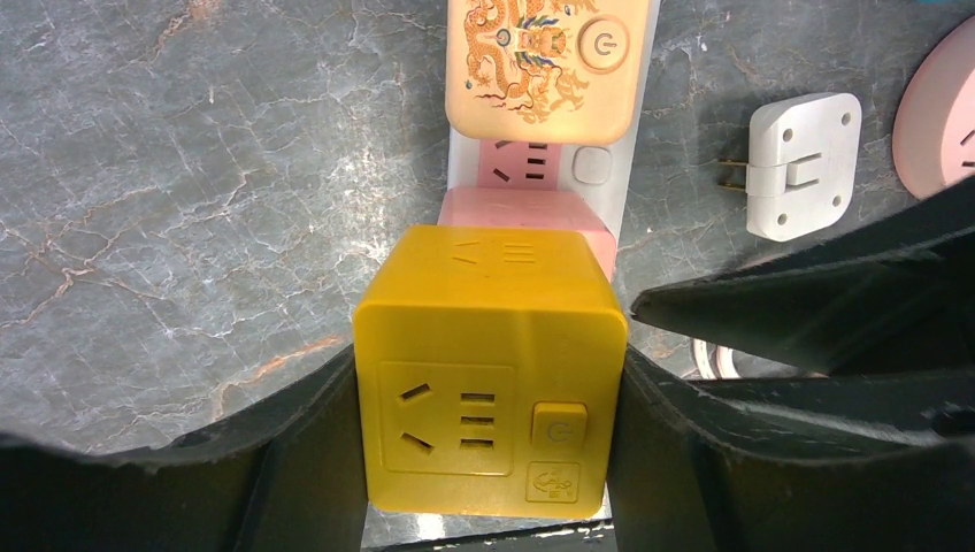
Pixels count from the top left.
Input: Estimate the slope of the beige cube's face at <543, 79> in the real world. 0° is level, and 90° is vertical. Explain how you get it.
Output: Normal (right, down, forward): (-0.02, 0.37, -0.93)
Up: (0.07, 0.39, -0.92)
Result: 5 degrees.
